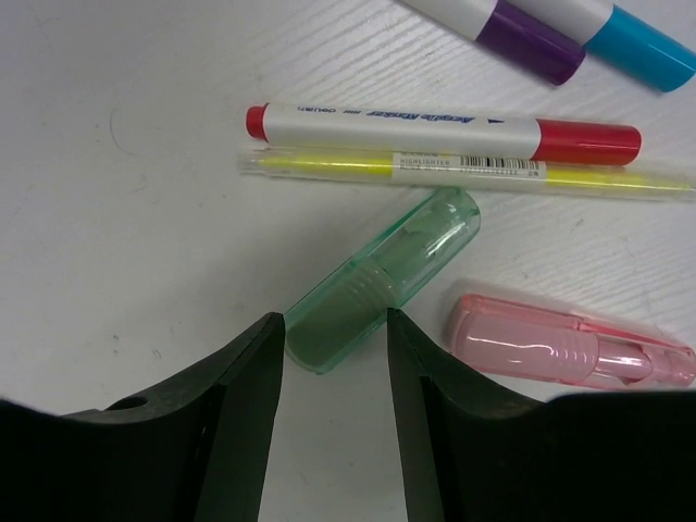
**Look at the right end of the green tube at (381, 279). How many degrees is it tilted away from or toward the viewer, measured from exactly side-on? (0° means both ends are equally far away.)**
7° toward

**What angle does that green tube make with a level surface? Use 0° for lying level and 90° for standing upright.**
7°

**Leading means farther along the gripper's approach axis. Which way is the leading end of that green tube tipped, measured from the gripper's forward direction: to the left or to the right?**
right

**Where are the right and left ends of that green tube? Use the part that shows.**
(471, 198) and (291, 358)

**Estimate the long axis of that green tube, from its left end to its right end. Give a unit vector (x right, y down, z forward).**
x=0.73, y=-0.66, z=-0.14

